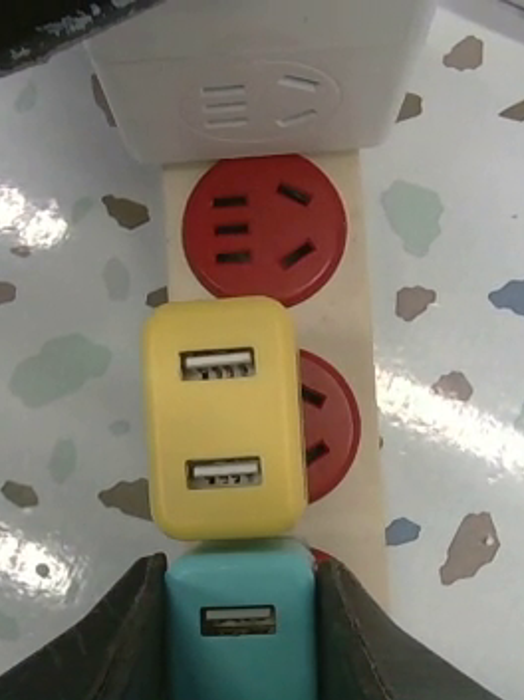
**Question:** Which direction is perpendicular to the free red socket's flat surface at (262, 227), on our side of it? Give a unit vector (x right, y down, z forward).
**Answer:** x=-0.08, y=-0.14, z=-0.99

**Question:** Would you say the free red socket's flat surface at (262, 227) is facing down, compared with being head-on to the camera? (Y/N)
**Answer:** N

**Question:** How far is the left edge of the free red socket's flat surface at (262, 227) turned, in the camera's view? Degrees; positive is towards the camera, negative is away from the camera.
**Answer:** -5

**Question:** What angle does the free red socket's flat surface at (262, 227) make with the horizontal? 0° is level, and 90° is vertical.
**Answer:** 4°.

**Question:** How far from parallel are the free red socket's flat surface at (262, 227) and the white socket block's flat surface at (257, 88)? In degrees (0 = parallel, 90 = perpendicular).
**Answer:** 86°.

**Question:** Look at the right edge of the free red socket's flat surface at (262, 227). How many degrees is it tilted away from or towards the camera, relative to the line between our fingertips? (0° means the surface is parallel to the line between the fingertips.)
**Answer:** 5° towards.

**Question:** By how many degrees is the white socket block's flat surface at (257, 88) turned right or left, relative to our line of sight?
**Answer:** 2° right.

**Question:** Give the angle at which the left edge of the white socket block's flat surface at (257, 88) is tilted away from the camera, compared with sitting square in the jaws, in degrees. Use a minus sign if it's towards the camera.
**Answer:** -1

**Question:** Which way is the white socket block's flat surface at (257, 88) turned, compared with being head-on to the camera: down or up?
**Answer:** Down.

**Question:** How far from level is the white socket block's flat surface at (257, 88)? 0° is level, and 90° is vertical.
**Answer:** 88°.

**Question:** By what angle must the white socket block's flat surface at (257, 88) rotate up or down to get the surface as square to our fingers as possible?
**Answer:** Turn it 38° up.

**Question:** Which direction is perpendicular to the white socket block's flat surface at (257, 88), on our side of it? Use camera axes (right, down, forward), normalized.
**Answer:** x=0.02, y=0.98, z=-0.21

